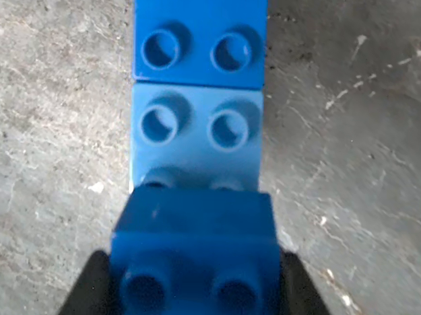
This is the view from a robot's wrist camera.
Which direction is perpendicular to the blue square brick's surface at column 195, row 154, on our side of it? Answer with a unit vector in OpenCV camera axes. [-0.05, 0.35, -0.94]
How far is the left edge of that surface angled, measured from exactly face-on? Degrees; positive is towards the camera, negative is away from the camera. -5
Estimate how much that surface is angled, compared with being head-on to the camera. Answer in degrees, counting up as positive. -20
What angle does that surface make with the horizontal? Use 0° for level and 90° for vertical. 3 degrees
